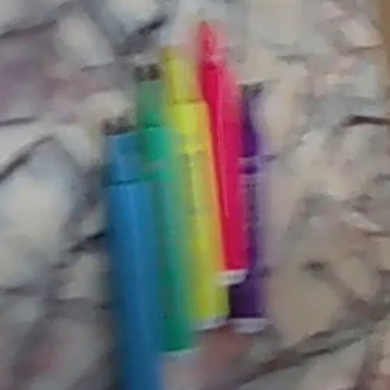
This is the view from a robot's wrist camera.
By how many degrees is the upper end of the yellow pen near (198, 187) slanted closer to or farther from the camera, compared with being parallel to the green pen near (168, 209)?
0 degrees
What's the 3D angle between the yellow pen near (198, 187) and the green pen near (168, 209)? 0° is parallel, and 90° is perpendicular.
1 degree
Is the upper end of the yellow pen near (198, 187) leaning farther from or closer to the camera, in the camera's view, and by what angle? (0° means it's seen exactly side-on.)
farther from the camera by 2 degrees
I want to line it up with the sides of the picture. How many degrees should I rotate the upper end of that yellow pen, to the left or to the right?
turn it to the right by 8 degrees
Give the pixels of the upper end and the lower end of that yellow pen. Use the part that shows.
(179, 47) and (216, 327)
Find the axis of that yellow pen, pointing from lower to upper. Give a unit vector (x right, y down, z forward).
[-0.14, -0.99, 0.03]
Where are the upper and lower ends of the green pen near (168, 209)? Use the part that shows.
(147, 67) and (188, 350)
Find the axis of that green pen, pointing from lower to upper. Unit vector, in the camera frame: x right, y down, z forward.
[-0.15, -0.99, 0.03]
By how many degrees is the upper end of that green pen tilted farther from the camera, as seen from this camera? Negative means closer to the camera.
1
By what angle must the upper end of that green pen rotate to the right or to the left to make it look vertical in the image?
turn it to the right by 8 degrees
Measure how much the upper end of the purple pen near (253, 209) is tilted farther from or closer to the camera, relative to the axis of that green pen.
farther from the camera by 14 degrees
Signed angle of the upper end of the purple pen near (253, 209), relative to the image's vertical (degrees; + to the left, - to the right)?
1
